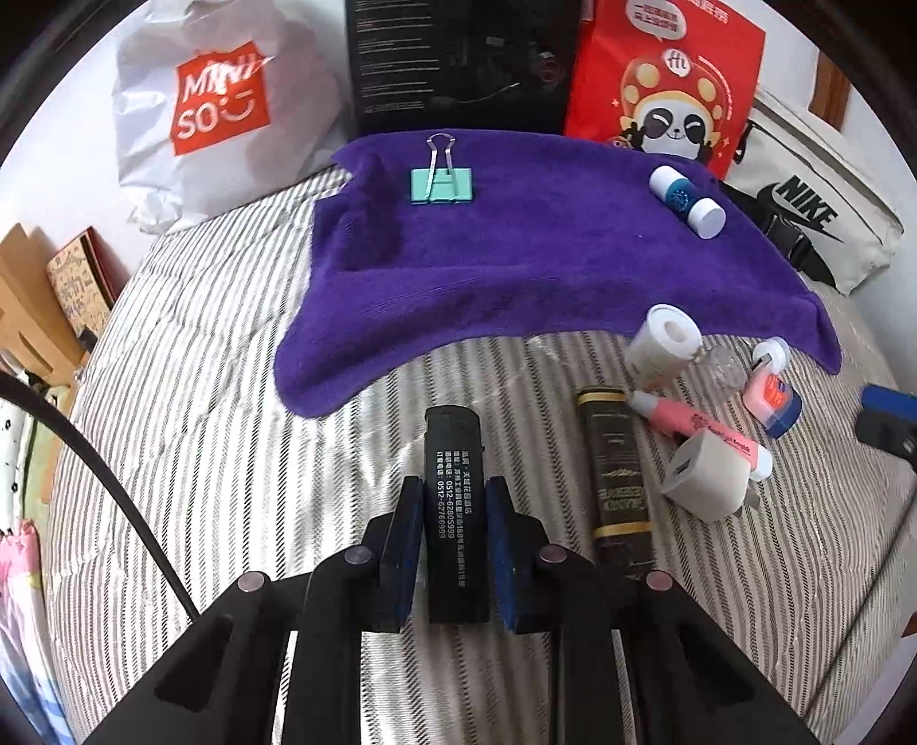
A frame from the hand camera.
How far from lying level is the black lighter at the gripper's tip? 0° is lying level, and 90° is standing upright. 0 degrees
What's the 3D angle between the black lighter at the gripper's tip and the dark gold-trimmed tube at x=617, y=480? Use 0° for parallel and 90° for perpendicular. 3 degrees
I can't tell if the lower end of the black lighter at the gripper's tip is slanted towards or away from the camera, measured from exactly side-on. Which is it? Towards
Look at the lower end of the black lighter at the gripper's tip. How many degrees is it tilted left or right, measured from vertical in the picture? Right by 3 degrees
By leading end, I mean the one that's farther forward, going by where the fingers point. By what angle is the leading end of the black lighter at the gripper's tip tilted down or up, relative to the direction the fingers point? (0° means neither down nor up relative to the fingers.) Up by 44 degrees
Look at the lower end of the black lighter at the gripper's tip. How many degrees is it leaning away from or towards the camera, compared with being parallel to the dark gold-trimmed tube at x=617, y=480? Away by 1 degree
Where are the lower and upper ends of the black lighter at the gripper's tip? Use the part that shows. x=460, y=624 and x=450, y=405
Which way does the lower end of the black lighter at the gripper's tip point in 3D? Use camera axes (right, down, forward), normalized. x=0.05, y=0.82, z=-0.56
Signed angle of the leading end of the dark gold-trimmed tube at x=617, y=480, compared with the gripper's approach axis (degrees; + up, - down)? 44
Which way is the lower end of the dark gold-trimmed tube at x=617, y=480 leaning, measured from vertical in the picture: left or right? Right
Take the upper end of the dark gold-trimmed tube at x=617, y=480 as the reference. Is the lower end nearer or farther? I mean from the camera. Nearer
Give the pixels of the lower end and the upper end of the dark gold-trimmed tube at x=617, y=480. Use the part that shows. x=627, y=577 and x=598, y=384
